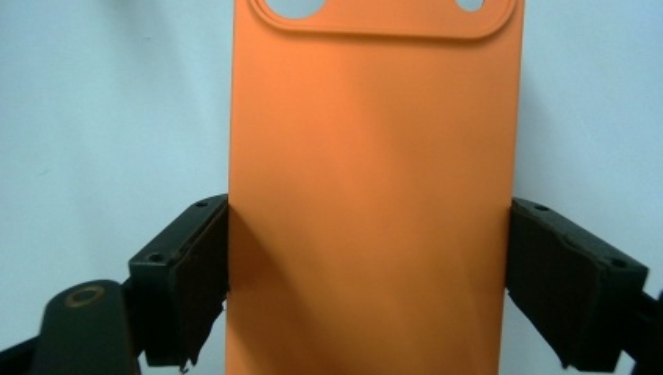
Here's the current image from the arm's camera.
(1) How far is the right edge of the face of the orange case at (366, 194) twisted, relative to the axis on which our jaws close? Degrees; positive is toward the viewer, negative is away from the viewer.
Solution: 0
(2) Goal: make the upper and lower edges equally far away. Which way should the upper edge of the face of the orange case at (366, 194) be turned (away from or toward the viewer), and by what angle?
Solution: turn it 4° away from the viewer
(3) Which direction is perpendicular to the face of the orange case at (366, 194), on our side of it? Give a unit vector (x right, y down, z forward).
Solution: (0.01, 0.05, -1.00)
